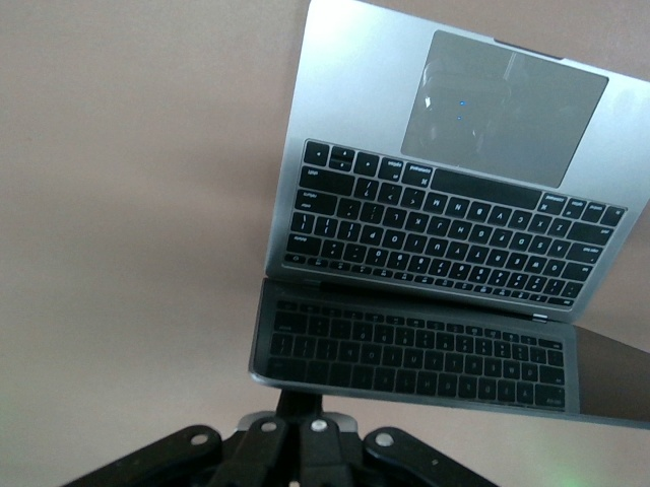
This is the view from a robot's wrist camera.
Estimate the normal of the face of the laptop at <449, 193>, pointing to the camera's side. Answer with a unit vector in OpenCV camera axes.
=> (0.06, 0.41, -0.91)
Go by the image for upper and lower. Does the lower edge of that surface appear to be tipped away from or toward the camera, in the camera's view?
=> away
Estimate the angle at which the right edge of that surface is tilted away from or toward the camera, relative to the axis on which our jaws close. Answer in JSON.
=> {"direction": "away", "degrees": 4}
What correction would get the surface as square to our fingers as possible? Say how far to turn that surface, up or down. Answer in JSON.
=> {"turn": "up", "degrees": 20}
